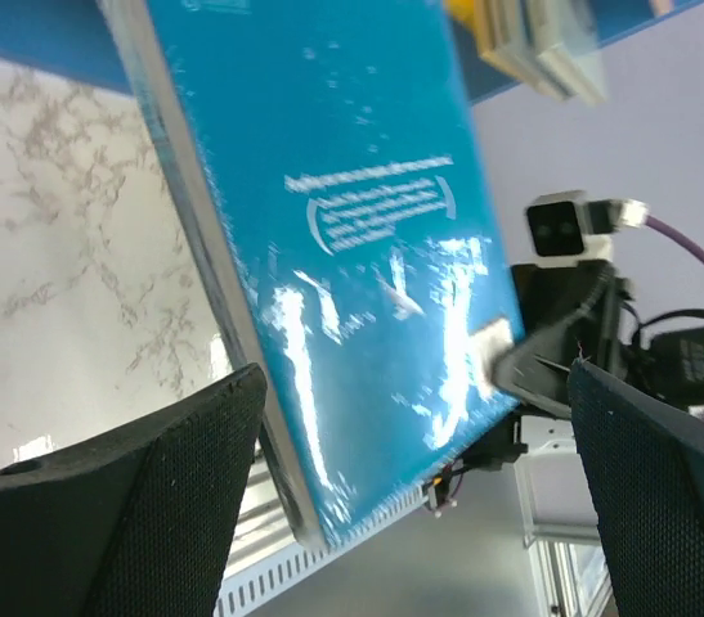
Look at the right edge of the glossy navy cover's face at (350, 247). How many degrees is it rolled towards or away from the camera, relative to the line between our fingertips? away by 43 degrees
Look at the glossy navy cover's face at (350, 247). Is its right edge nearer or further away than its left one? further away
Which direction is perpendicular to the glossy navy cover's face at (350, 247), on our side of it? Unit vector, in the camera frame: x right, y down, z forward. (0.58, -0.08, -0.81)
